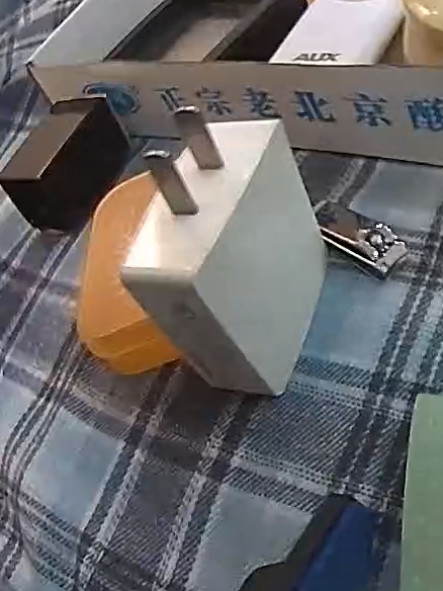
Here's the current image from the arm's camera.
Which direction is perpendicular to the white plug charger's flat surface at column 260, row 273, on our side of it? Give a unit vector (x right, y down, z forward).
x=0.81, y=0.12, z=-0.57
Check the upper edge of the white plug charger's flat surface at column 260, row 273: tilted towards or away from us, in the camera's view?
Towards us.
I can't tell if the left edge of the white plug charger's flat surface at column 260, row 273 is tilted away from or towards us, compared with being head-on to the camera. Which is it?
Towards us.
